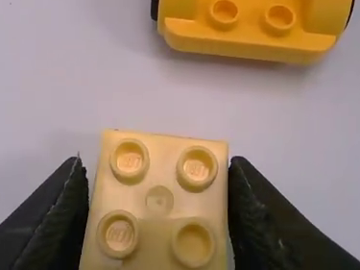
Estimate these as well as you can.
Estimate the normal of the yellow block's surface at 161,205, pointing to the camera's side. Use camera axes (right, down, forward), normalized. [0.08, -0.32, -0.95]
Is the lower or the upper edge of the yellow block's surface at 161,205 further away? upper
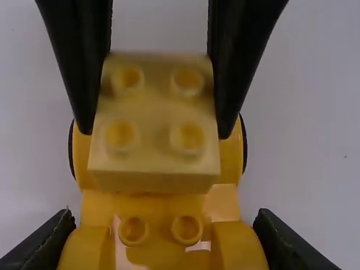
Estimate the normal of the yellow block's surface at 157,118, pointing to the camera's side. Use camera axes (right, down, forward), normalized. [0.09, -0.31, -0.95]
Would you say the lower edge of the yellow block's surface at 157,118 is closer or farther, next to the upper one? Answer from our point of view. closer
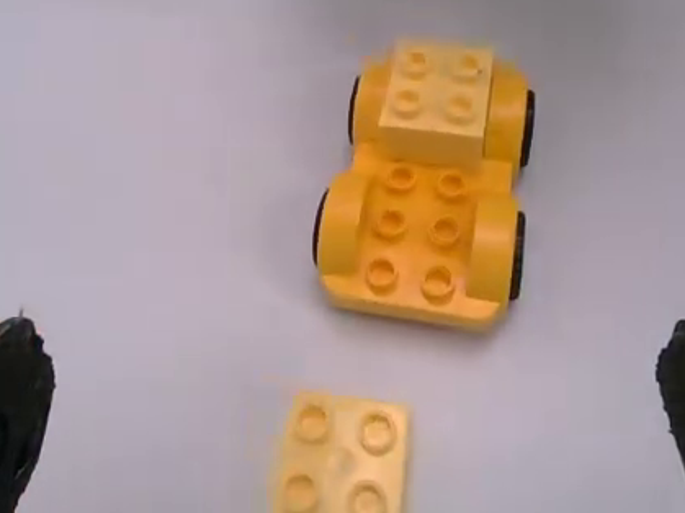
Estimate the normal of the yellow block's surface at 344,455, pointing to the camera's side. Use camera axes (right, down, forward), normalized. [-0.09, -0.49, -0.86]
